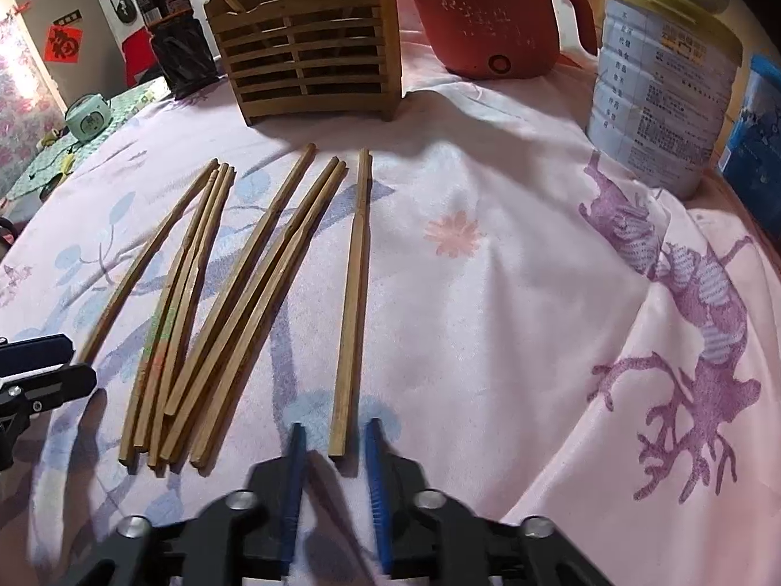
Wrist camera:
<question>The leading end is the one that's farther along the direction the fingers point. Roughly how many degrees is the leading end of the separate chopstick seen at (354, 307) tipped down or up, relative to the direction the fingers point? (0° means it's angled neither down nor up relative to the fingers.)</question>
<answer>45° up</answer>
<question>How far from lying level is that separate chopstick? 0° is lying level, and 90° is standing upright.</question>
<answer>1°</answer>
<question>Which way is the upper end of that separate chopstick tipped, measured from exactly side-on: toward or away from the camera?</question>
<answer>away from the camera</answer>
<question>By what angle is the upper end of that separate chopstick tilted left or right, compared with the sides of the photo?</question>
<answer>5° right</answer>
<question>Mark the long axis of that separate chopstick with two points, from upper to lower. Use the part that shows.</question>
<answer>(367, 150) and (339, 465)</answer>
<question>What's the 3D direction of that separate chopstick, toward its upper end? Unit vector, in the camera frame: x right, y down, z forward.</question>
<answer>(0.01, -0.78, 0.62)</answer>
